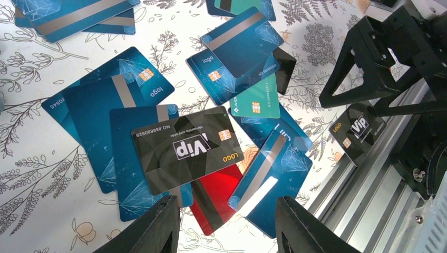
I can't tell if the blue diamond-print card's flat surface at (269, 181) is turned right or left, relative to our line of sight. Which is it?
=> right
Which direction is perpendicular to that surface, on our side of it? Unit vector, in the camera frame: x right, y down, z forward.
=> x=0.34, y=-0.24, z=-0.91
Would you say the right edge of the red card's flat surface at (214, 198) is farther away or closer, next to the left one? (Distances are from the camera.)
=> farther away
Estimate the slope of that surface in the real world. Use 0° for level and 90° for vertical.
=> 1 degree
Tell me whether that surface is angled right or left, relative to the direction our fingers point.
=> right
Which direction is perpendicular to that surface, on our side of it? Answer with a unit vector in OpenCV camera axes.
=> x=0.35, y=-0.24, z=-0.91
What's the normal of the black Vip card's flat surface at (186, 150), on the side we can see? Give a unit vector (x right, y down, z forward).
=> x=0.36, y=-0.26, z=-0.90
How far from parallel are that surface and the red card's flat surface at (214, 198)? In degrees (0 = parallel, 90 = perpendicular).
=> 1 degree
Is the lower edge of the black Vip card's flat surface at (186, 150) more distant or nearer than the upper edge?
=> nearer
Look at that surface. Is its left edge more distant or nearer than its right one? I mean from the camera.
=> nearer
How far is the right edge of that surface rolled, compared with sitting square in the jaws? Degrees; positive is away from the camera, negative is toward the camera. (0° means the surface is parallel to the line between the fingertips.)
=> 23
